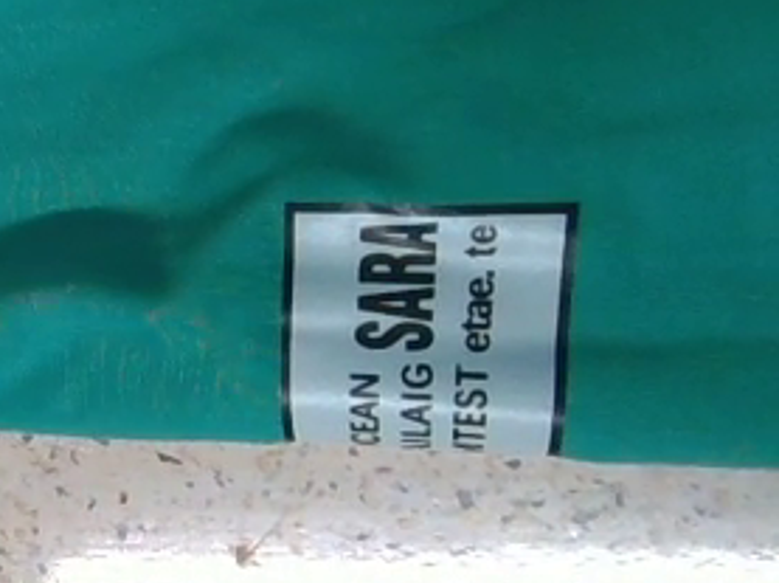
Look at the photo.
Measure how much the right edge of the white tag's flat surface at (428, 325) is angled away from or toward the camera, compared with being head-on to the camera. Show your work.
Normal (right, down, forward): x=-0.07, y=0.13, z=-0.99
Result: 2 deg toward.

